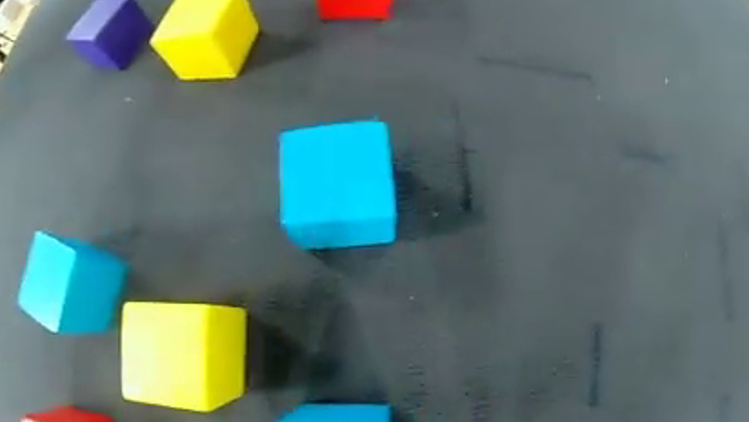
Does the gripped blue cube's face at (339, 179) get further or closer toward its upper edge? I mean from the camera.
Further

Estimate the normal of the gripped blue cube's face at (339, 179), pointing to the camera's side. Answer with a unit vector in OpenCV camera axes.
(-0.03, -0.29, -0.96)

